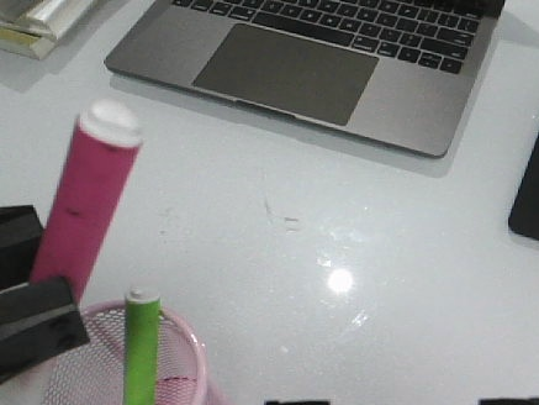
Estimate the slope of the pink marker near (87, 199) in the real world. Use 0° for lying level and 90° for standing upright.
53°
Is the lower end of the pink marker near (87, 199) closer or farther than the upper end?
farther
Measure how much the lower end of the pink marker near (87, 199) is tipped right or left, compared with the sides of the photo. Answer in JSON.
{"direction": "left", "degrees": 21}
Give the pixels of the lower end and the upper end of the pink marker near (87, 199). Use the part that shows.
(50, 294) and (122, 104)
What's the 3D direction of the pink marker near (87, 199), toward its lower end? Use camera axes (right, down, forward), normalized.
x=-0.43, y=0.70, z=0.57
